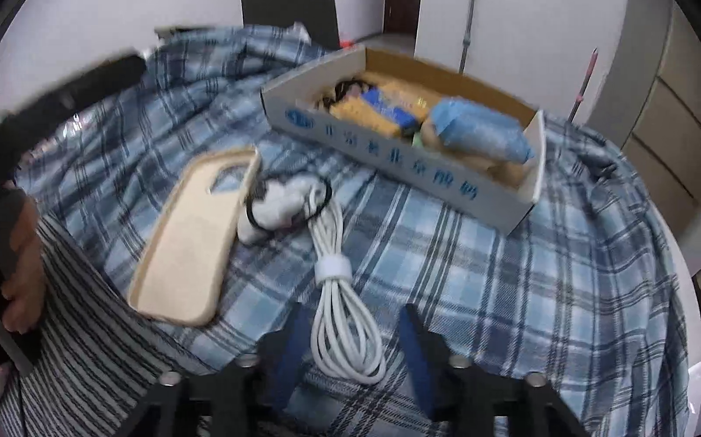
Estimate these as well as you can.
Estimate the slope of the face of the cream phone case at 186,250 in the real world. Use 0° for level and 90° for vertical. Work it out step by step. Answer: Normal (right, down, forward): x=-0.05, y=-0.64, z=-0.77
Up: x=0.03, y=-0.64, z=-0.76
Result: 4 degrees
